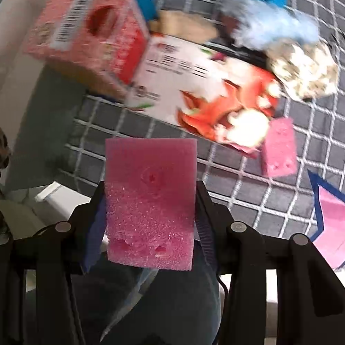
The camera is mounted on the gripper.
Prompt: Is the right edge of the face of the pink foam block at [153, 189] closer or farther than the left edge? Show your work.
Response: Normal (right, down, forward): (-0.08, 0.04, -1.00)
Result: closer

